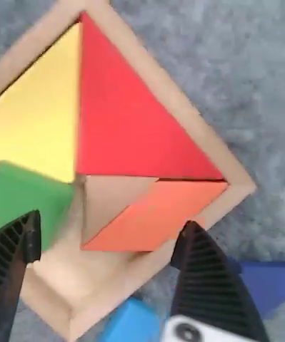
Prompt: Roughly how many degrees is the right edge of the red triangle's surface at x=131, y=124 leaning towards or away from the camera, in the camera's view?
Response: 16 deg away from the camera.

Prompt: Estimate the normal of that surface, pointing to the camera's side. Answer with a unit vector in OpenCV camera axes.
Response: [0.30, 0.21, -0.93]

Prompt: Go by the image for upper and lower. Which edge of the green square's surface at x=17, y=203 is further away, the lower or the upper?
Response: The lower edge.

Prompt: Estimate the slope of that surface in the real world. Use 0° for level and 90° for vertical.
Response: 11 deg.

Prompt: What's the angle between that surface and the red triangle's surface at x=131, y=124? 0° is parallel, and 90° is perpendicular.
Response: 11 deg.

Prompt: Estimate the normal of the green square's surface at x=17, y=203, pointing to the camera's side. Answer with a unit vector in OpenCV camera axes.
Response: [0.11, 0.21, -0.97]

